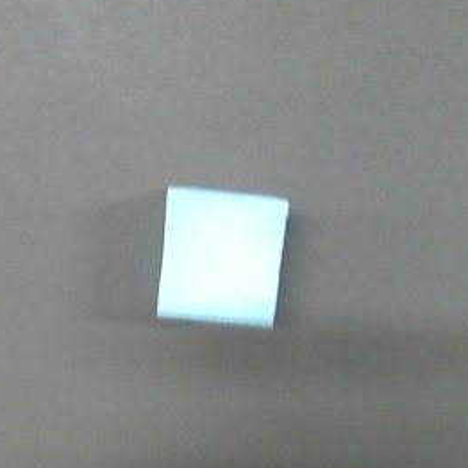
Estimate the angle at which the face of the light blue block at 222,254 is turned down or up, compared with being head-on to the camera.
6° down
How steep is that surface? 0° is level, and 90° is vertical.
1°
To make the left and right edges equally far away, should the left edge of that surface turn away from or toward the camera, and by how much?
turn it 4° away from the camera
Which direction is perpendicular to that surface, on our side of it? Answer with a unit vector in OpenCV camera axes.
(0.08, 0.07, -0.99)
